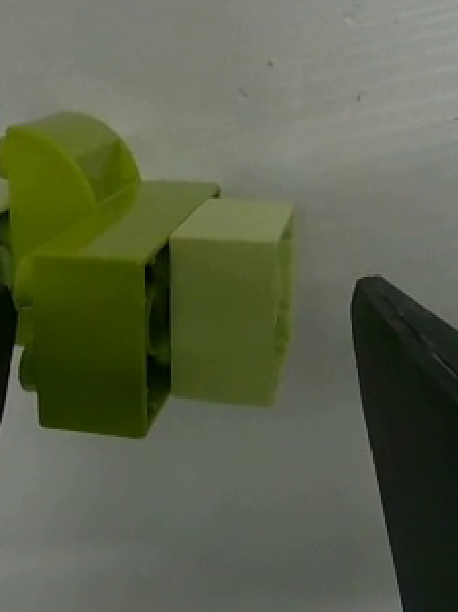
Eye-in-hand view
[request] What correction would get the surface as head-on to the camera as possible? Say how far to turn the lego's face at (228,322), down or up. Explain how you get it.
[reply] Normal (right, down, forward): [-0.03, 0.33, -0.94]
Result: turn it up by 21 degrees
